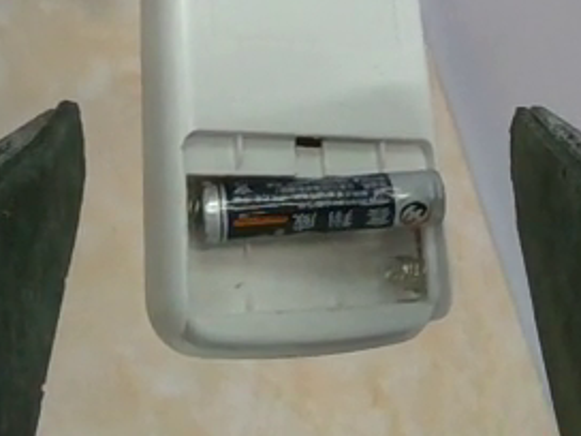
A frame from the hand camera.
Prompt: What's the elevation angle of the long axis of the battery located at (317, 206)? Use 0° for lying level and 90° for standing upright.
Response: 23°.

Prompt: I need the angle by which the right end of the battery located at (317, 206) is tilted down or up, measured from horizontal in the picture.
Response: 3° up.

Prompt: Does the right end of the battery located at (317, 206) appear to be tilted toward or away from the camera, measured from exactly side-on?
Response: Away from the camera.

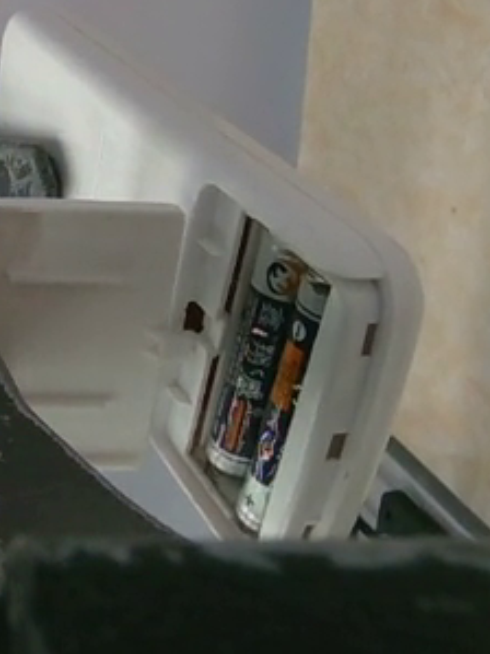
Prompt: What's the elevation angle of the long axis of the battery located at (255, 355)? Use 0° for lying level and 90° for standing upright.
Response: 10°.

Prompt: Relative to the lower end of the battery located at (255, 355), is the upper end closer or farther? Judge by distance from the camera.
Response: Closer.

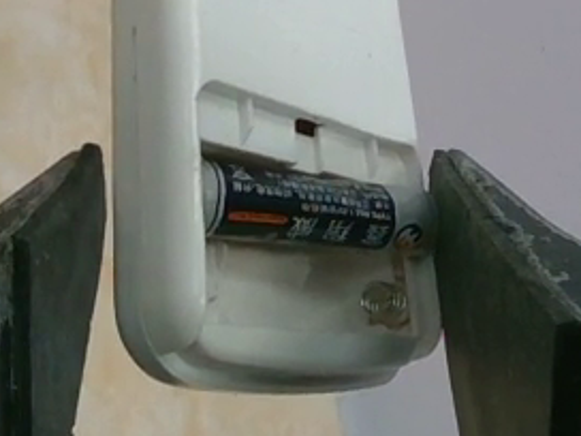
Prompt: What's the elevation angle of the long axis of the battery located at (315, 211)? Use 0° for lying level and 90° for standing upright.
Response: 14°.

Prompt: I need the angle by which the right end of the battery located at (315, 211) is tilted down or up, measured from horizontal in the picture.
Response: 6° down.

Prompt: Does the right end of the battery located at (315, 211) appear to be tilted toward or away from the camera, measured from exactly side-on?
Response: Away from the camera.

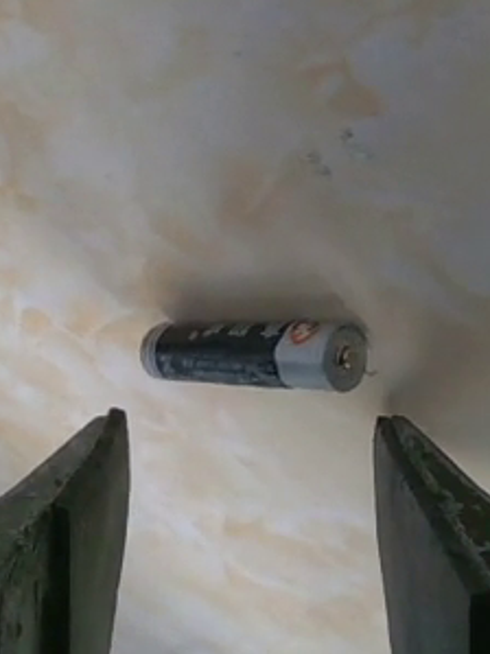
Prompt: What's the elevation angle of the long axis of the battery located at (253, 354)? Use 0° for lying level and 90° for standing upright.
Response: 2°.

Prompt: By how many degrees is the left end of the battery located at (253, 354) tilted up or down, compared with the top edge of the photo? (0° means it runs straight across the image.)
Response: 3° up.

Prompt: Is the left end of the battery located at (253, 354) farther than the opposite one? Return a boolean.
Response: True

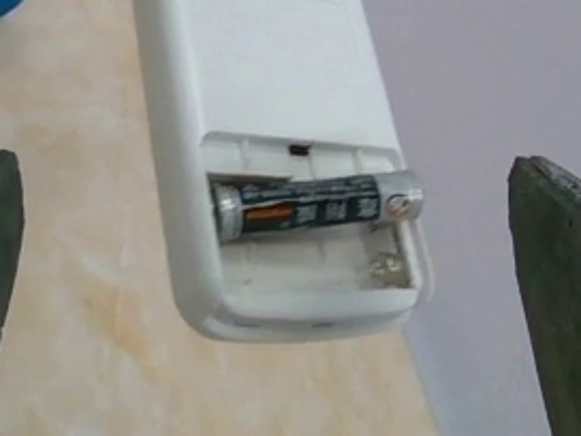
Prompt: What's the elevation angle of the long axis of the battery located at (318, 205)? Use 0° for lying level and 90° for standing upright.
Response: 21°.

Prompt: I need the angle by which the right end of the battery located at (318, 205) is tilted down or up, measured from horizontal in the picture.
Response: 5° up.

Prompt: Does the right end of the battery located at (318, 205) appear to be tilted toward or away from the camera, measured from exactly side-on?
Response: Away from the camera.

